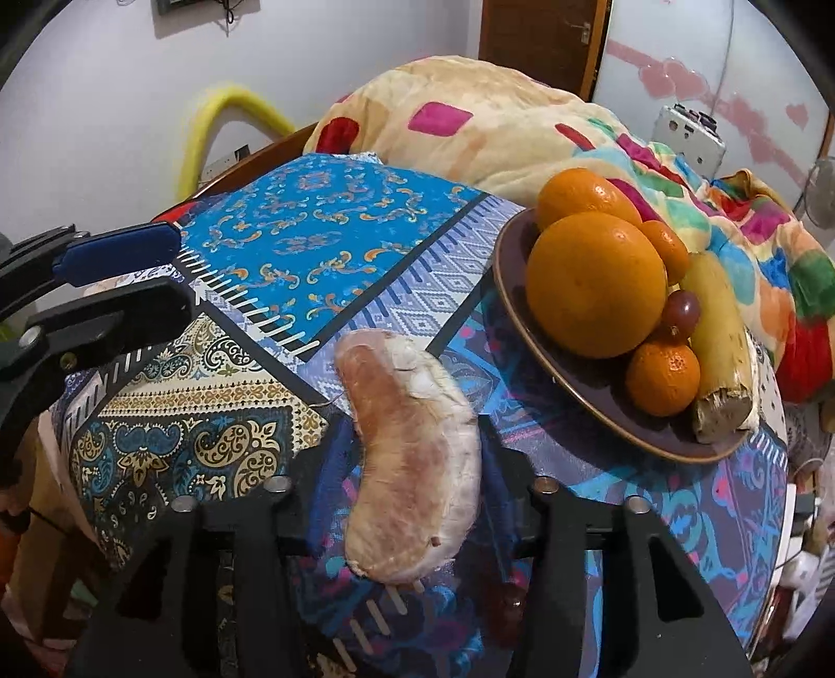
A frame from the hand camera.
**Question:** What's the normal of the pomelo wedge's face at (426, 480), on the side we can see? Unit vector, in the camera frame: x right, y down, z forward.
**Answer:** (-0.27, -0.52, -0.81)

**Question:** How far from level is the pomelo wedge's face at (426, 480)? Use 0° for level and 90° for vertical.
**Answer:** 19°

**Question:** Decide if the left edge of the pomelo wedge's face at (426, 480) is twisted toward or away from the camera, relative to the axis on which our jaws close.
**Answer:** Away from the camera

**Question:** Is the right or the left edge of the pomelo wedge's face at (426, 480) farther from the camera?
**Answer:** The left edge

